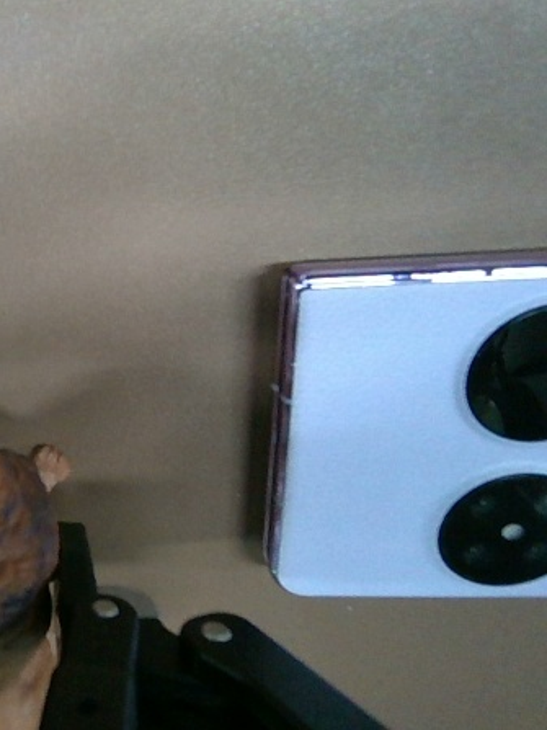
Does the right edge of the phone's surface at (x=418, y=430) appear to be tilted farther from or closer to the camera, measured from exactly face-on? Farther.
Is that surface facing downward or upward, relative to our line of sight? Down.
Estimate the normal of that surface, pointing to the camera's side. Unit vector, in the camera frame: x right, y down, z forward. [0.20, 0.39, -0.90]
